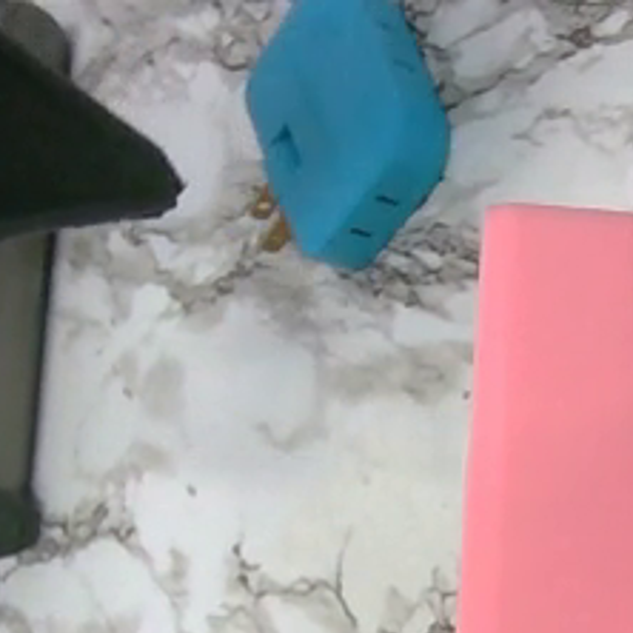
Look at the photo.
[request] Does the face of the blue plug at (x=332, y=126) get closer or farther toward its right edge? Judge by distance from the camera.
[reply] closer
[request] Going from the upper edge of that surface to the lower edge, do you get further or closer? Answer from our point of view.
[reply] closer
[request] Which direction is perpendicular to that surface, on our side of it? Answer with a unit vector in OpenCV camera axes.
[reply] (-0.81, -0.18, -0.56)
